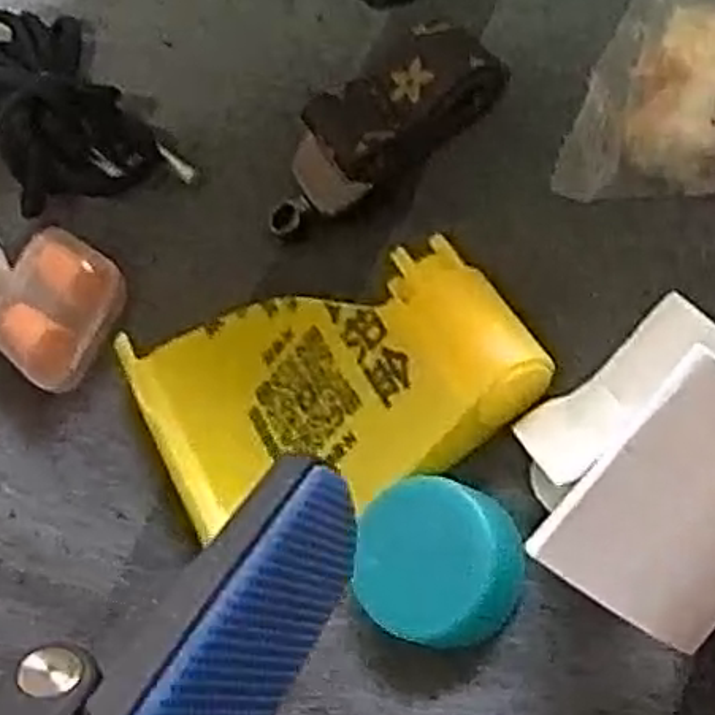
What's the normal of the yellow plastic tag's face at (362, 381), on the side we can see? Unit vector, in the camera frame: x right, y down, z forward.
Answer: (-0.61, -0.18, -0.77)
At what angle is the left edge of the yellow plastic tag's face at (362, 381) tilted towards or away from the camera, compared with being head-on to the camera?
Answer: Away by 38°
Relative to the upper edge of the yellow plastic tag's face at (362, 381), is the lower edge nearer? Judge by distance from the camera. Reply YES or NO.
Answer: YES
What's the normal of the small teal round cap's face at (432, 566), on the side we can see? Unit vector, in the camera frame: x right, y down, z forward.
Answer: (-0.50, -0.32, -0.80)
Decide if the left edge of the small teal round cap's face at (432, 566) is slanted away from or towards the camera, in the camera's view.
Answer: Away
